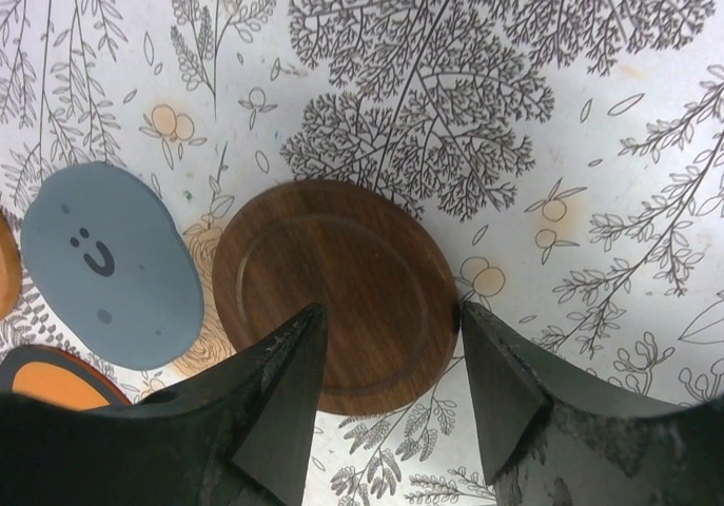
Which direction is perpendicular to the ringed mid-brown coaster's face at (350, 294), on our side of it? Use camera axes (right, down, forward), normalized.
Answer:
x=-0.30, y=0.34, z=-0.89
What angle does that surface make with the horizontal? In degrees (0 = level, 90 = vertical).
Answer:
1°
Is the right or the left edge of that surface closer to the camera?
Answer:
right
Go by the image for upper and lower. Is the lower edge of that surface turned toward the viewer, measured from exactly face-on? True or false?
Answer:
false
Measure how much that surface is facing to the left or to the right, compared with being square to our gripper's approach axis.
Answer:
15° left
